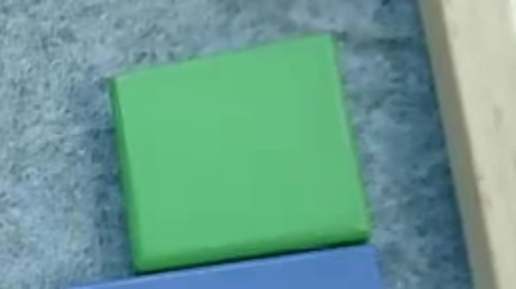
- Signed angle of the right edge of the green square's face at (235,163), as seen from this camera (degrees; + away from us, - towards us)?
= 2
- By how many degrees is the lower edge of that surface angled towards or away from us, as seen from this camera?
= 25 degrees towards us
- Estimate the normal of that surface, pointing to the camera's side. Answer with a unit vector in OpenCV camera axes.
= (0.05, -0.45, -0.89)
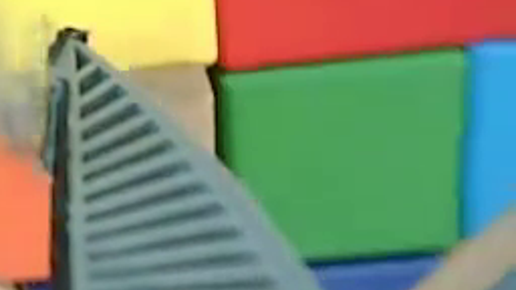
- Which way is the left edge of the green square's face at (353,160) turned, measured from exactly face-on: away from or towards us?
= towards us
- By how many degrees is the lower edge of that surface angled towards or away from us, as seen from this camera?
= 32 degrees away from us
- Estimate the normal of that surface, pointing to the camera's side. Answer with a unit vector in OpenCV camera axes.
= (0.26, 0.50, -0.83)
